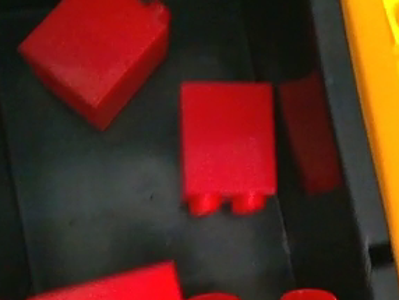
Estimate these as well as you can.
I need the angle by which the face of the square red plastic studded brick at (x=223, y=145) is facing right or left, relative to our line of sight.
6 deg right

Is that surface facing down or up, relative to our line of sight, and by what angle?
11 deg up

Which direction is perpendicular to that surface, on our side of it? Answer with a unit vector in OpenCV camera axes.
(0.06, -0.18, -0.98)

